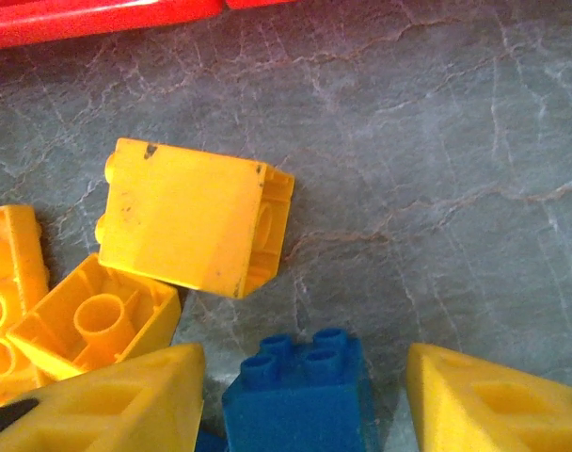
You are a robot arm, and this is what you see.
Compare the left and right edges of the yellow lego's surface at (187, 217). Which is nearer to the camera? Right.
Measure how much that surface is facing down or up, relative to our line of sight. 1° down.
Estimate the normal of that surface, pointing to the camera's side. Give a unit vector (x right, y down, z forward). (-0.24, 0.04, -0.97)
